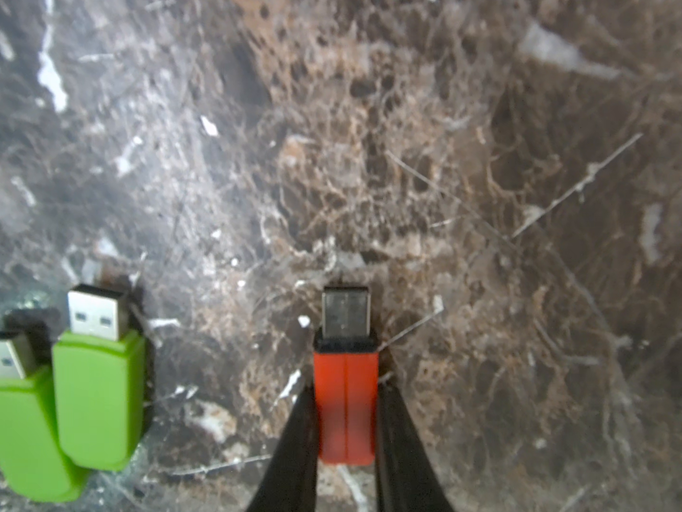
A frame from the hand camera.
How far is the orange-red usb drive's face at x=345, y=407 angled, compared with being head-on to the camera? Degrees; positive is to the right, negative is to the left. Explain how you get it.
Normal (right, down, forward): x=-0.02, y=0.37, z=-0.93
Result: -1
